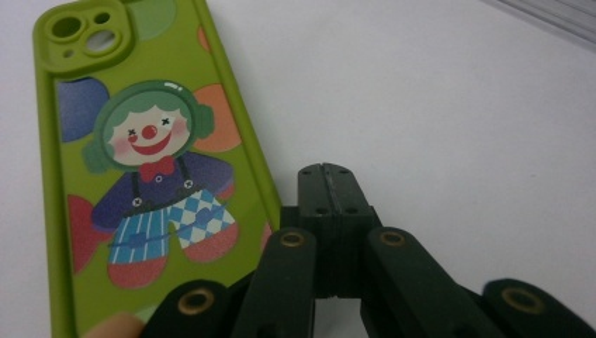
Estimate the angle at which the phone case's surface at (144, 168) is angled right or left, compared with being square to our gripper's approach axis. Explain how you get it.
Normal (right, down, forward): (-0.03, -0.37, -0.93)
Fingers: (0.00, -0.30, 0.95)
Result: left by 2°
